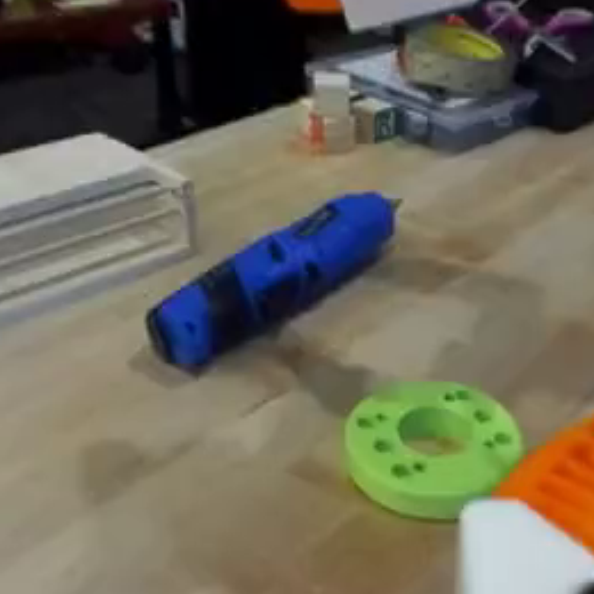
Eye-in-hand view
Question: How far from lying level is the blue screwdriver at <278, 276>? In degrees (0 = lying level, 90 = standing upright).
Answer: 4°.

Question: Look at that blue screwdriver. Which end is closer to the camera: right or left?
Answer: Left.

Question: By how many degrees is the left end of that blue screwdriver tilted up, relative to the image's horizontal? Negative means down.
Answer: -32

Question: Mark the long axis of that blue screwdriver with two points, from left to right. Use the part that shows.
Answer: <156, 353> and <398, 201>

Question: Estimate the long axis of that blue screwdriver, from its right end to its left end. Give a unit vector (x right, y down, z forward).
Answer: (-0.67, 0.45, -0.59)

